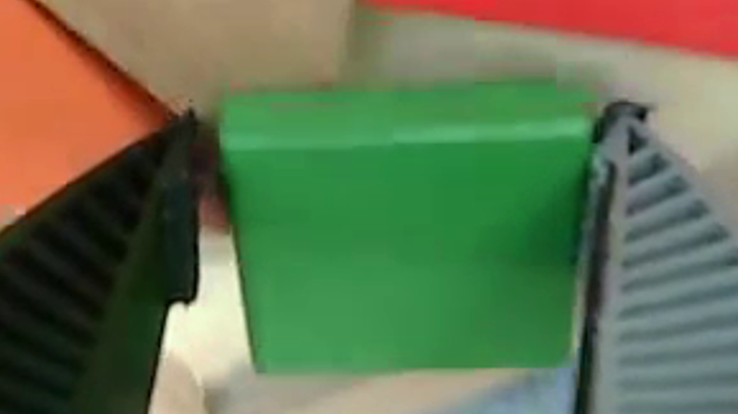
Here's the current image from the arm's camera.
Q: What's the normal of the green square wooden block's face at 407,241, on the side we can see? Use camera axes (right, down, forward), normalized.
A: (0.04, 0.67, -0.74)
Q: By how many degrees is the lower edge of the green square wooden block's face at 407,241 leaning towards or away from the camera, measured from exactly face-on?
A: 44 deg away from the camera.
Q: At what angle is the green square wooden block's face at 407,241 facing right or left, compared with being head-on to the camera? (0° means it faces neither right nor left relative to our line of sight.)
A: 5 deg right.
